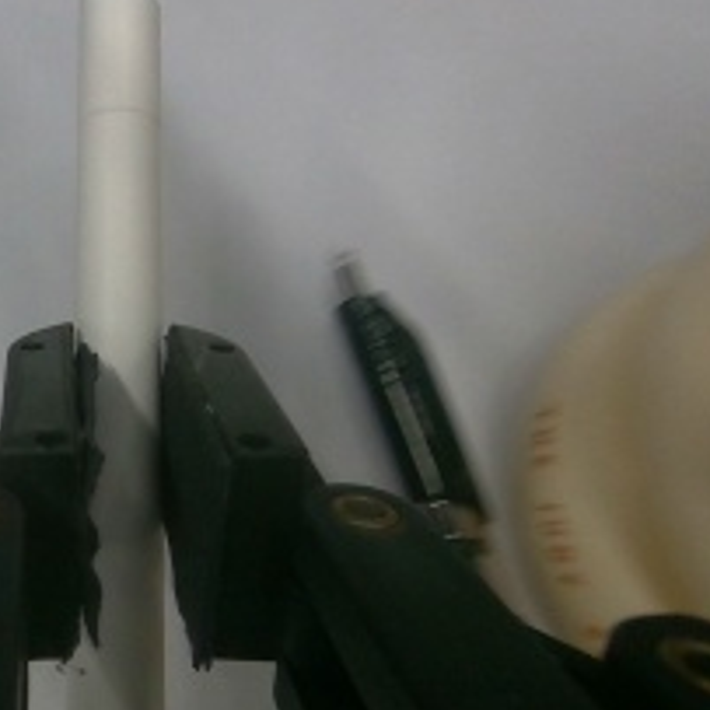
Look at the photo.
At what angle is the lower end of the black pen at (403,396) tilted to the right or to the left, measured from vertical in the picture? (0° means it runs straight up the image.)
24 deg right
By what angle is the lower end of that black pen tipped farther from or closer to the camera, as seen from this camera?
10 deg closer
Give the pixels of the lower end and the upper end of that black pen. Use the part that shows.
(471,548) and (340,257)
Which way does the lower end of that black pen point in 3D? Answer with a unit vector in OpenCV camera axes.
(0.36, 0.90, -0.24)
